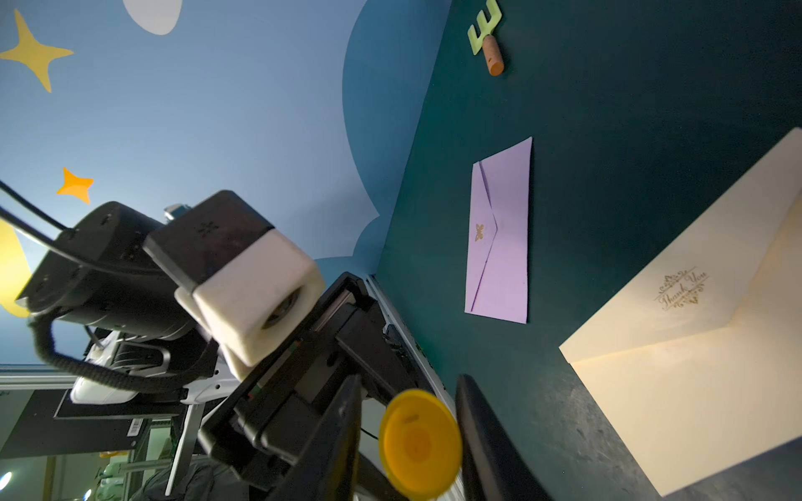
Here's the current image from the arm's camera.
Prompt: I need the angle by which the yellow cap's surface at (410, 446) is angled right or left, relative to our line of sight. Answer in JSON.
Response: {"direction": "left", "degrees": 4}

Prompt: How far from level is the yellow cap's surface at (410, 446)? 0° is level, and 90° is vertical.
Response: 57°

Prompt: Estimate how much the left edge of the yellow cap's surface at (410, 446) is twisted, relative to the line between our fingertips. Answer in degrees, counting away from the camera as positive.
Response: 5

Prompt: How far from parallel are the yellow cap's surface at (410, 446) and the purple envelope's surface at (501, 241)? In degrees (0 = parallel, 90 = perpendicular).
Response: 57°

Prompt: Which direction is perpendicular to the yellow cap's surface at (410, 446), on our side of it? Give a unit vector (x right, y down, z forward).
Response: [-0.09, -0.50, -0.86]

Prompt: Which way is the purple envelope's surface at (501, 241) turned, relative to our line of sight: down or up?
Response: Up

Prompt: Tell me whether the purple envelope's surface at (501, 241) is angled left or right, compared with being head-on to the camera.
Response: Left

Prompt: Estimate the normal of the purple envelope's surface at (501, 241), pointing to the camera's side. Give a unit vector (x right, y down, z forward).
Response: [-0.88, -0.18, -0.44]

